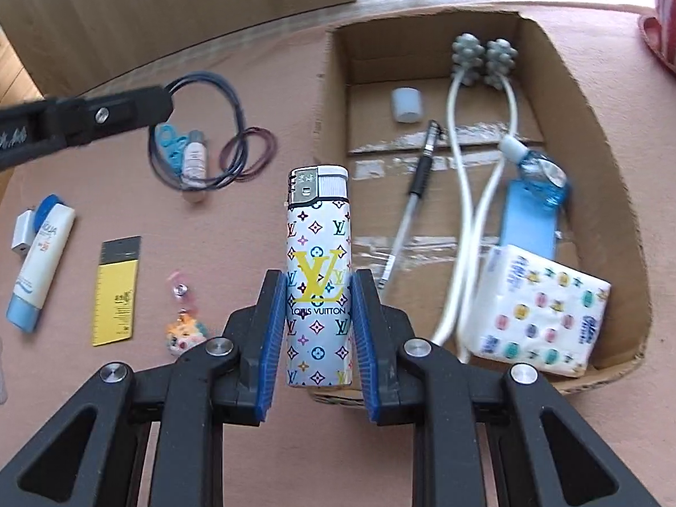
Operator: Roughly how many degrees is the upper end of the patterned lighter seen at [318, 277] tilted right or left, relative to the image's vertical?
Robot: Left by 2 deg
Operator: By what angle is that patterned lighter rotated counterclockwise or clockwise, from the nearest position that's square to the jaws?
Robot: Counterclockwise by 3 deg
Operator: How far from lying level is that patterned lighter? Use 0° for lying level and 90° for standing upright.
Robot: 11 deg
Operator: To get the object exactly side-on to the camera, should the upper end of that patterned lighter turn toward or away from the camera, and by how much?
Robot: Turn it toward the camera by 8 deg
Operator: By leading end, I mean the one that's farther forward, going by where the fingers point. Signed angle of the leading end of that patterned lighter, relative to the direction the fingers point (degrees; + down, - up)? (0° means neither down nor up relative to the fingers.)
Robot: -54
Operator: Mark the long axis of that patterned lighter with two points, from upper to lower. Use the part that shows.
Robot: [314, 166] and [322, 387]
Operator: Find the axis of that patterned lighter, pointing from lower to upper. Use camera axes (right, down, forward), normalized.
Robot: (-0.05, -0.98, 0.19)
